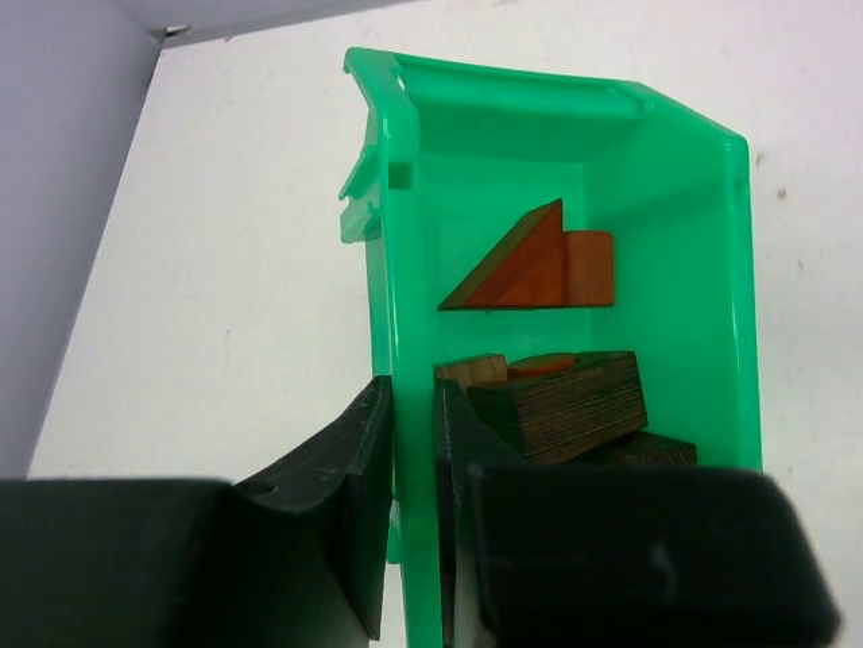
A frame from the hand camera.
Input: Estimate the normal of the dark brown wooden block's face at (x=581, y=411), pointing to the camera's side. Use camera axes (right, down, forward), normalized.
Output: (0.47, -0.18, -0.87)
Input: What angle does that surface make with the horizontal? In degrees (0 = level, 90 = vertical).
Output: 47 deg.
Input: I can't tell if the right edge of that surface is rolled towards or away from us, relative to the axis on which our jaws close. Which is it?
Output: Away.
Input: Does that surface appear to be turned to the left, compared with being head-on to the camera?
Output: No.
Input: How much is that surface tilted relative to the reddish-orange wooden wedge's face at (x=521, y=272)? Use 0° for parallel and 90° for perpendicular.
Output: 25 deg.
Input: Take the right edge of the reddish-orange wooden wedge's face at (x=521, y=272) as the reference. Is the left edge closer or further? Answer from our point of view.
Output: Closer.
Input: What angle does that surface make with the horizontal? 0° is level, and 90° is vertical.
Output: 35 deg.
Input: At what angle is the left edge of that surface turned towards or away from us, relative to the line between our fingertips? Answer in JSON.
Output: {"direction": "towards", "degrees": 9}
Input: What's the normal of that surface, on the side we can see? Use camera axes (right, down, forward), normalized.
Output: (0.15, 0.08, -0.99)
